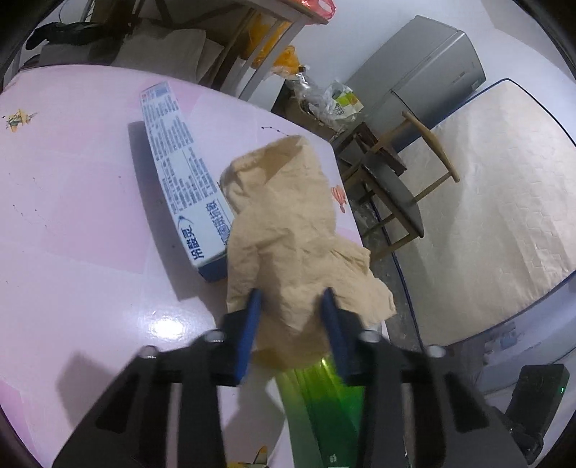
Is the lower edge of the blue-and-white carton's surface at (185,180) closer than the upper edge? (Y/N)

Y

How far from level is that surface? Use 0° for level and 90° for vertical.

30 degrees

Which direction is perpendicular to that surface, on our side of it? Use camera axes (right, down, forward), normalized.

[0.12, -0.32, -0.94]

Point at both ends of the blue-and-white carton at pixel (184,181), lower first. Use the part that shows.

(225,276) and (155,84)

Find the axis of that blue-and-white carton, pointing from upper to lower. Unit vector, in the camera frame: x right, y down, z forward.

[0.49, 0.84, -0.23]

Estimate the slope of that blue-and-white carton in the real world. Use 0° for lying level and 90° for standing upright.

0 degrees

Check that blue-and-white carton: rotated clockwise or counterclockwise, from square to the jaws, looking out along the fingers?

CCW

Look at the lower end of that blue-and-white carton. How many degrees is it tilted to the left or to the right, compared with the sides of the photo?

20 degrees right

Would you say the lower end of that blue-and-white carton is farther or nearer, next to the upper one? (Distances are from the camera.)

nearer

